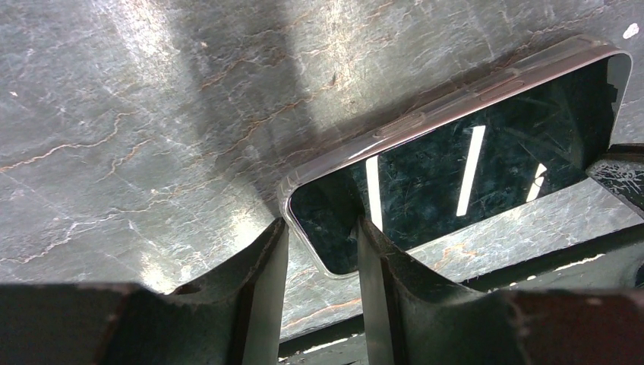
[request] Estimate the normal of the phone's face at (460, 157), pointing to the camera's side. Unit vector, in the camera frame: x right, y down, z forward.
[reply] x=0.18, y=0.59, z=-0.78
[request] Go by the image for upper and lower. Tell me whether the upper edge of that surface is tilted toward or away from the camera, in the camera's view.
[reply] toward the camera
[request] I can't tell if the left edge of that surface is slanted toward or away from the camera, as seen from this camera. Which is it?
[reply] toward the camera
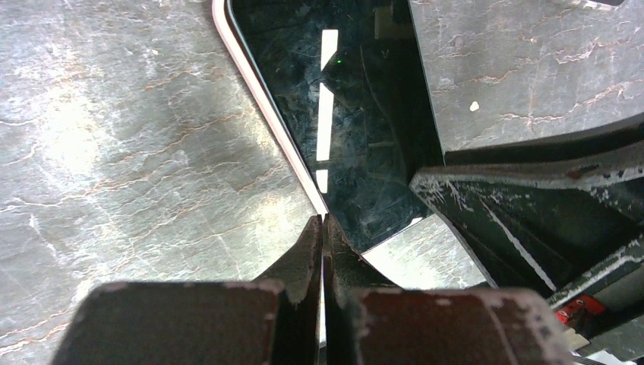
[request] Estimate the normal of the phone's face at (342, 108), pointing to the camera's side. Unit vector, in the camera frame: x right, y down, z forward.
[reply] x=0.35, y=0.33, z=-0.88
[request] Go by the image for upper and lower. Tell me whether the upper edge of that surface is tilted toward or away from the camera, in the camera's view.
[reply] toward the camera
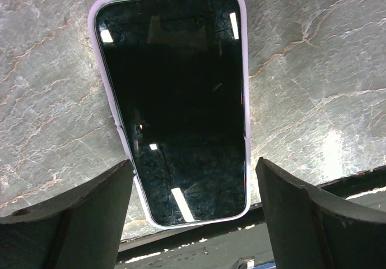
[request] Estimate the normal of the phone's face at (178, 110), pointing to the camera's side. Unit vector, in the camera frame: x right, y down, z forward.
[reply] x=0.09, y=0.46, z=-0.88
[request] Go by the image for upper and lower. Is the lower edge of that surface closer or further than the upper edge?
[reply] further
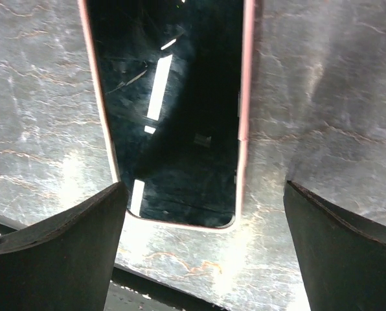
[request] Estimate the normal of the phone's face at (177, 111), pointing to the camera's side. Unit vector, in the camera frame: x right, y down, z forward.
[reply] x=-0.26, y=0.44, z=-0.86
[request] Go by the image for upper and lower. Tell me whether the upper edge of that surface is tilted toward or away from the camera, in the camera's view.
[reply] toward the camera
